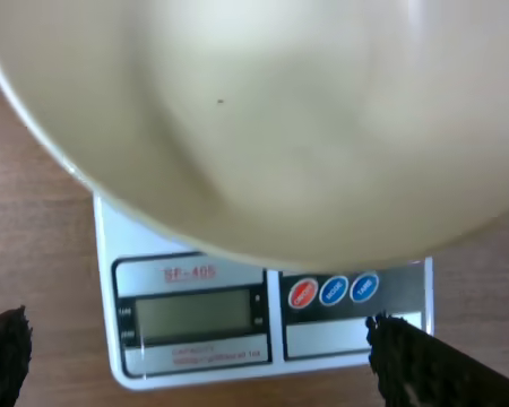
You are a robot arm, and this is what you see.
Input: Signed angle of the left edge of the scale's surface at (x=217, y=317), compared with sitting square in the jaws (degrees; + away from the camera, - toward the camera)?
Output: -4
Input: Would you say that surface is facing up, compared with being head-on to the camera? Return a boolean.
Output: False
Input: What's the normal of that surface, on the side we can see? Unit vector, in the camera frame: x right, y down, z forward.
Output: x=0.19, y=0.07, z=-0.98
